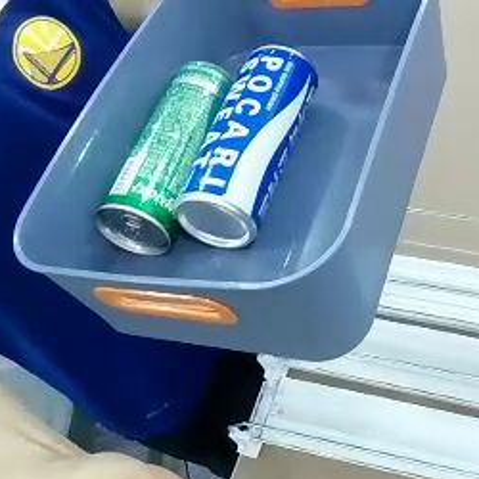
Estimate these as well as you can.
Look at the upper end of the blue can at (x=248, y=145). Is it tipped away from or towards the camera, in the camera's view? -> Away
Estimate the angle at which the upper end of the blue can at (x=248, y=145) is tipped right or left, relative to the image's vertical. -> 22 deg right
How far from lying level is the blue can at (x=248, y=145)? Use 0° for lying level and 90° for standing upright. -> 4 deg
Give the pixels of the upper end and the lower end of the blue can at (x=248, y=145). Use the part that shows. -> (x=289, y=47) and (x=210, y=244)
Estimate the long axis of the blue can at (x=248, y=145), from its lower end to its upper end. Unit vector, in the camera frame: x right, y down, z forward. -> (0.30, -0.87, 0.40)
